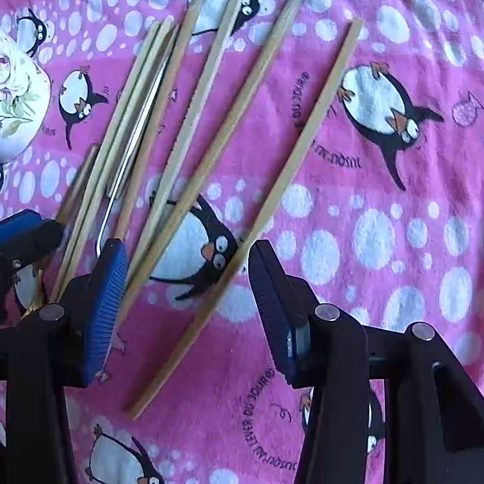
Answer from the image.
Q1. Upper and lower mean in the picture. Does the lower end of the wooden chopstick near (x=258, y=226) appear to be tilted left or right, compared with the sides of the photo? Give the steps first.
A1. Ends: lower (x=129, y=417); upper (x=359, y=19)
Result: Left.

